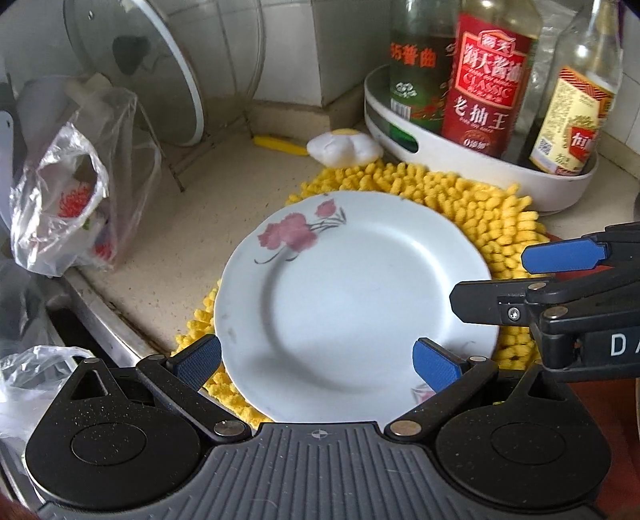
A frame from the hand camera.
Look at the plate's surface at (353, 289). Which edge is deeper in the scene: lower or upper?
the upper edge
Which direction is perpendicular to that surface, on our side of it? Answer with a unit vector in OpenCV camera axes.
(-0.14, -0.52, -0.84)
